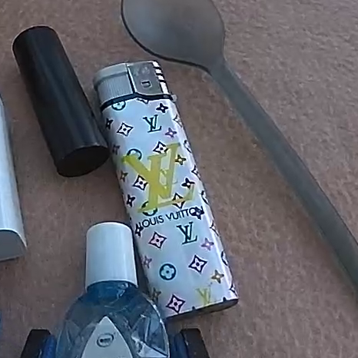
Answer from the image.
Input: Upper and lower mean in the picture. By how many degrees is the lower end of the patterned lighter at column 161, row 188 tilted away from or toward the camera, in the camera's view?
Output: 24° toward.
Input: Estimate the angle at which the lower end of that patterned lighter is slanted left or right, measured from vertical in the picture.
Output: 17° right.
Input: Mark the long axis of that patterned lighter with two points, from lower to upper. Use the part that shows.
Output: column 199, row 315 and column 121, row 63
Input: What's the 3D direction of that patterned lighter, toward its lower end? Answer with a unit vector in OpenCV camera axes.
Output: [0.29, 0.88, -0.38]
